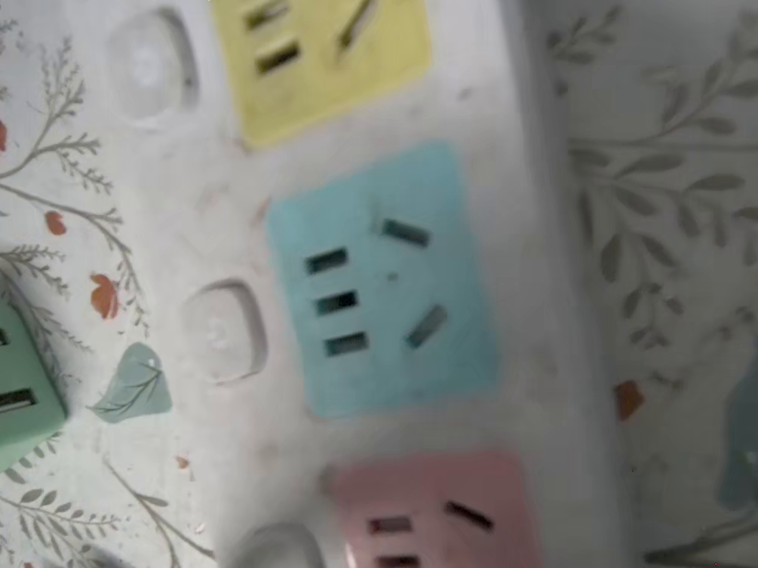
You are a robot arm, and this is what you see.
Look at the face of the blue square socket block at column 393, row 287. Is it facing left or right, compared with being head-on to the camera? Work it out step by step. Normal (right, down, forward): x=-0.46, y=0.05, z=-0.89
Result: Left
